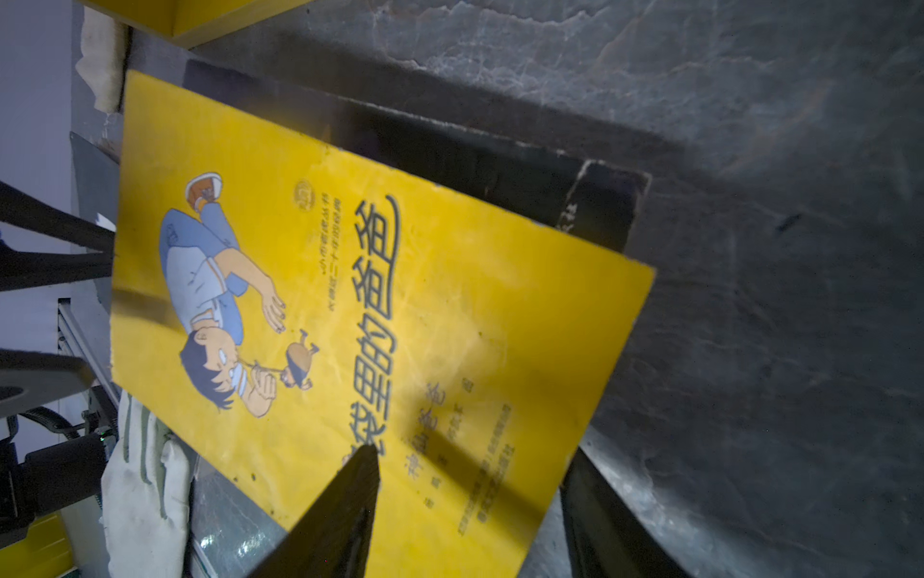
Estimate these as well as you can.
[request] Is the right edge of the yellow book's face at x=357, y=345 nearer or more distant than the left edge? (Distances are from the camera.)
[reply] nearer
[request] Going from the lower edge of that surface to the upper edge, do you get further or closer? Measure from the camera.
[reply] closer
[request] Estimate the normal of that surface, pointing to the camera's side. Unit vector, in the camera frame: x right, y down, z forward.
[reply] (-0.41, 0.15, -0.90)
